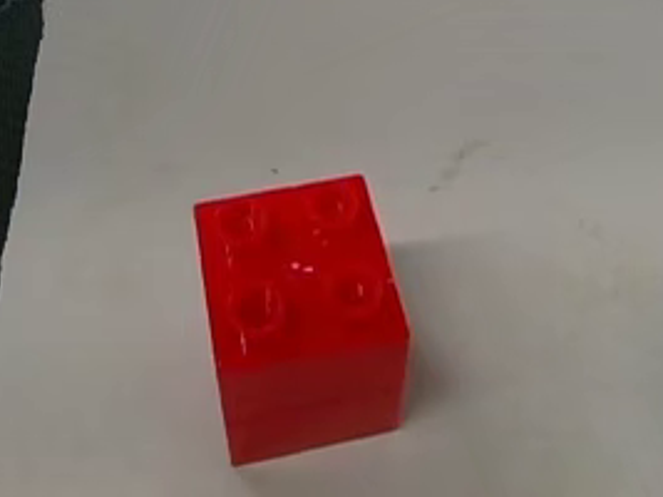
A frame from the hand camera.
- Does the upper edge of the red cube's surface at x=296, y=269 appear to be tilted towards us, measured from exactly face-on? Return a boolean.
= False
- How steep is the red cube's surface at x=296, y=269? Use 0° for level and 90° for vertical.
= 4 deg.
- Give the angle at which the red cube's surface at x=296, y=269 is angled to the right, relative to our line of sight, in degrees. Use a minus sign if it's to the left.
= -2
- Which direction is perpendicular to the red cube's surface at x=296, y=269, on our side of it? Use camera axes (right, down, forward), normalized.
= (0.00, -0.45, -0.89)
